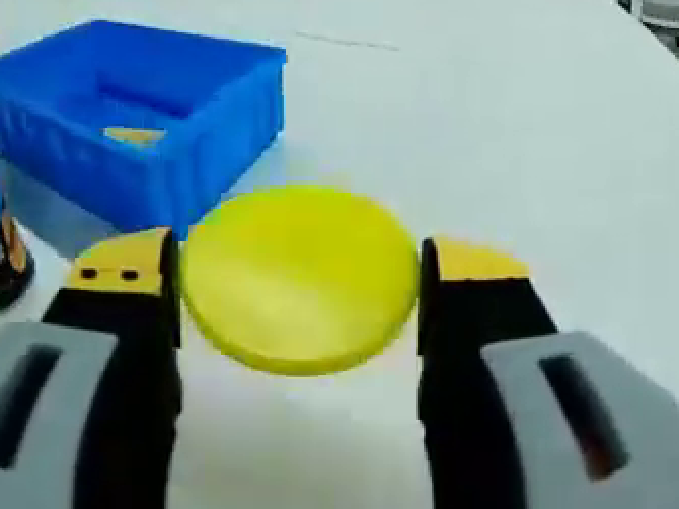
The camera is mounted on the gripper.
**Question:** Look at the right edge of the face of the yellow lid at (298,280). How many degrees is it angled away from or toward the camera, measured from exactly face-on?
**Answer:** 1 degree away

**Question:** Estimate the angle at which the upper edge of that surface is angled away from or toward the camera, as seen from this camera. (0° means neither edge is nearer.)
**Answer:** 30 degrees away

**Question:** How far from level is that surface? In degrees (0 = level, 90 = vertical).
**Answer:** 8 degrees

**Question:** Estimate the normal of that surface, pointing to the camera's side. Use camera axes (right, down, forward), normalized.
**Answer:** x=0.08, y=-0.55, z=-0.83

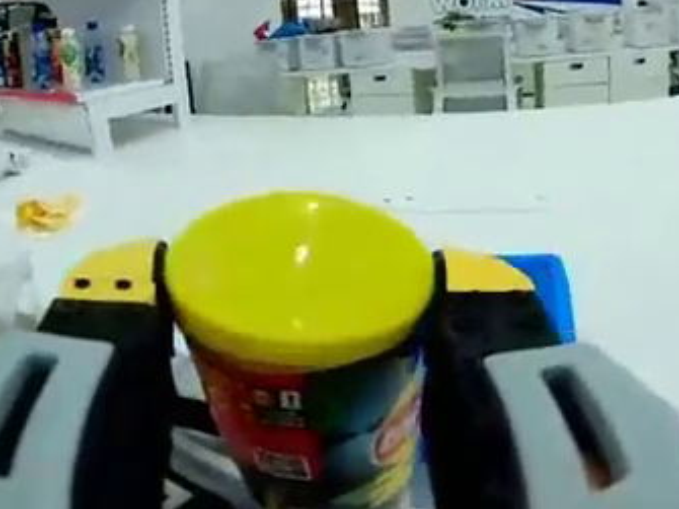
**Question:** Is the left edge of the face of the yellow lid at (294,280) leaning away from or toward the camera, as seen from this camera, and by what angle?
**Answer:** 2 degrees toward

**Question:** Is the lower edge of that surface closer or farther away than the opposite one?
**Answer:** closer

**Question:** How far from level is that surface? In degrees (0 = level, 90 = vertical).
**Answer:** 18 degrees

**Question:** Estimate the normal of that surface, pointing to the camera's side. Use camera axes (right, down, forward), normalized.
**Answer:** x=0.08, y=-0.70, z=-0.71

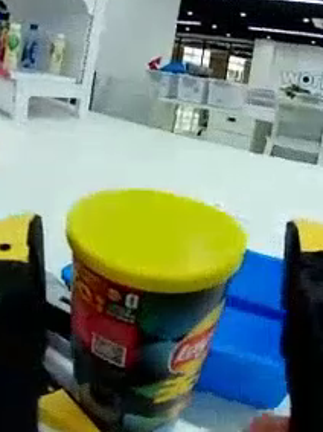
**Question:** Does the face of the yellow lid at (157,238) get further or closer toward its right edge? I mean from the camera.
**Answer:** further

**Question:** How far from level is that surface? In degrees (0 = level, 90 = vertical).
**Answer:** 9 degrees

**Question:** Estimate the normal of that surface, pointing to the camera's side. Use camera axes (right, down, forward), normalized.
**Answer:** x=0.15, y=-0.81, z=-0.57

